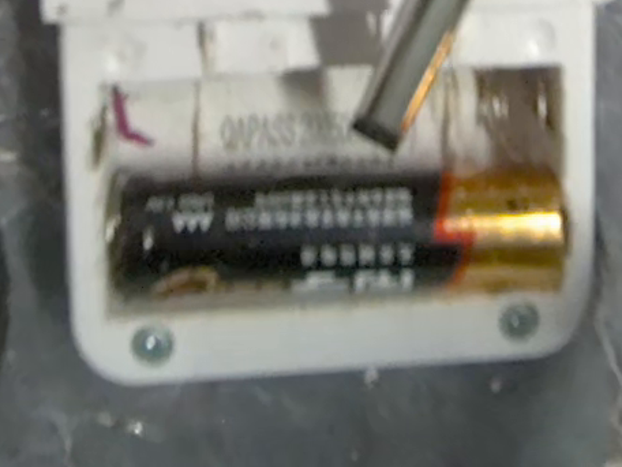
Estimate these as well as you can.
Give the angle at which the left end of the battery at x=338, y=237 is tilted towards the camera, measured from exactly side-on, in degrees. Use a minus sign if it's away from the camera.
4
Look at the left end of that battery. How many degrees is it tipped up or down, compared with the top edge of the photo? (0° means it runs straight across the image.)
Down by 2 degrees.
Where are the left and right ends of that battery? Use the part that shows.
x=109, y=244 and x=568, y=229
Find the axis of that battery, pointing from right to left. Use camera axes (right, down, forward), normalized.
[-1.00, 0.03, -0.03]
